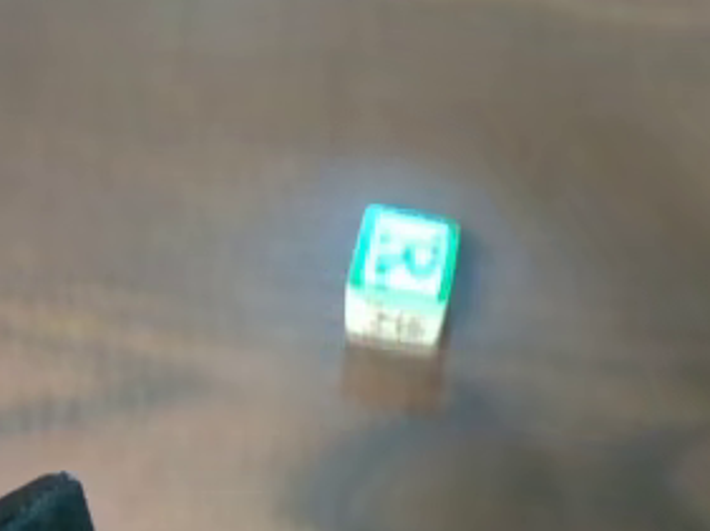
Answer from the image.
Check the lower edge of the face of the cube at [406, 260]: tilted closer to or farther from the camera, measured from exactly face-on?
closer to the camera

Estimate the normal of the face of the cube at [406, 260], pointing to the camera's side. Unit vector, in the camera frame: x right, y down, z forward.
x=0.02, y=-0.44, z=-0.90

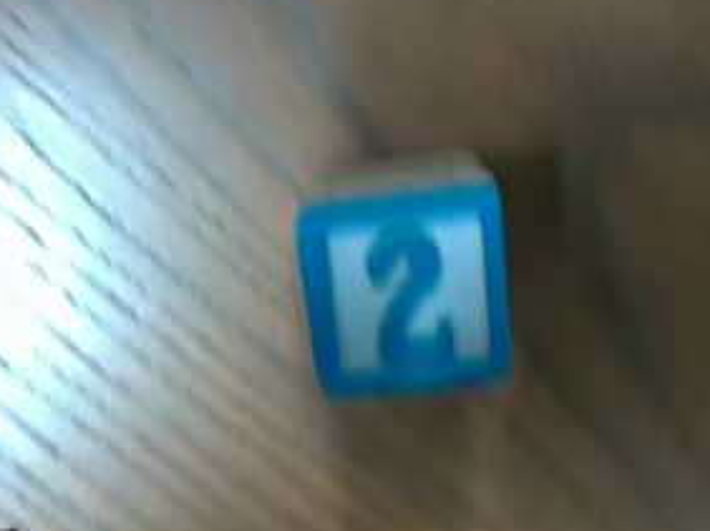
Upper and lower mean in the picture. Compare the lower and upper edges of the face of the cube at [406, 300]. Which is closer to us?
the upper edge

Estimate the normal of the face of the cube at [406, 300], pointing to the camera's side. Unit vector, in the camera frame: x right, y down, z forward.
x=-0.03, y=0.27, z=-0.96

